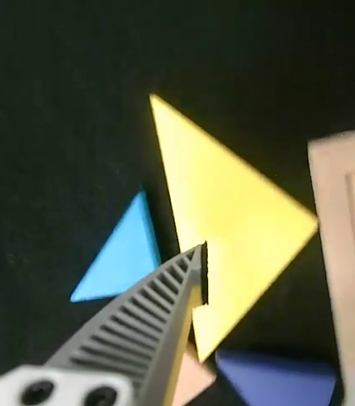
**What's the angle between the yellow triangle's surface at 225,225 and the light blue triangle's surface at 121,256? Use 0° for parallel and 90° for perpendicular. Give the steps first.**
Normal (right, down, forward): x=-0.11, y=0.27, z=-0.96
Other normal: x=-0.17, y=0.27, z=-0.95
Result: 4 degrees

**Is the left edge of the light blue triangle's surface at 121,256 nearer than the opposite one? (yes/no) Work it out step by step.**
Normal (right, down, forward): x=-0.17, y=0.27, z=-0.95
Result: No

